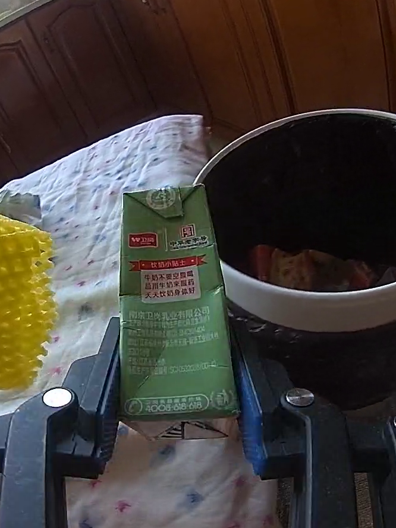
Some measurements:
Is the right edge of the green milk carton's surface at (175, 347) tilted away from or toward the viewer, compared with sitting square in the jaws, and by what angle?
7 degrees toward
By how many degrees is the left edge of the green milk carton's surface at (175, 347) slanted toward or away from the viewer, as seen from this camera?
7 degrees away
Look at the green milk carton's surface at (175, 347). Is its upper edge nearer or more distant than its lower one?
More distant
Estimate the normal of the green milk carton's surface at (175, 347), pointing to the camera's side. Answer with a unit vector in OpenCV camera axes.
(-0.06, -0.59, -0.81)
